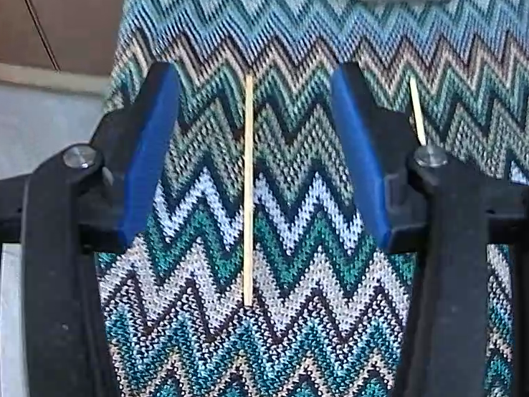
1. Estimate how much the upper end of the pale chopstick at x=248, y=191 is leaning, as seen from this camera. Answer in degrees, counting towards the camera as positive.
-23
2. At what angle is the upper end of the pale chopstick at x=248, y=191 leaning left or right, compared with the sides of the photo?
0 deg
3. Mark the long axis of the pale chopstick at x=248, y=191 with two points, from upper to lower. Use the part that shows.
x=249, y=74 and x=247, y=307
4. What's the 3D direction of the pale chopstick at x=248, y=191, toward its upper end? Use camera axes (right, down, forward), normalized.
x=-0.01, y=-0.94, z=0.34
